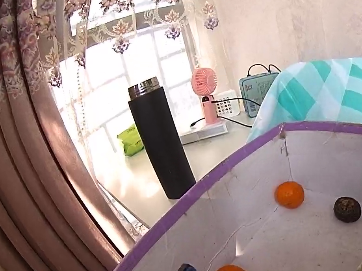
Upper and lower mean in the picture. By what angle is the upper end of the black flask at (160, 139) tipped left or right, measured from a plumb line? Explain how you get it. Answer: Ends: upper (142, 81); lower (183, 196)
Axis, lower to upper (right, down, forward): x=-0.33, y=-0.90, z=-0.27
Up: x=-0.37, y=-0.88, z=-0.28
Result: Right by 3°.
